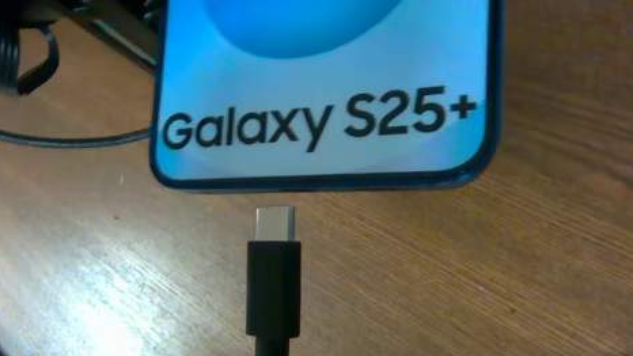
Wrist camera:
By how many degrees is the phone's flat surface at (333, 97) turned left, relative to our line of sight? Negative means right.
15

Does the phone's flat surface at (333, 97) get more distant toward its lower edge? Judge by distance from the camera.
no

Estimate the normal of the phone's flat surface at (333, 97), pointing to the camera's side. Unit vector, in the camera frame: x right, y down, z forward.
x=-0.27, y=-0.23, z=-0.94

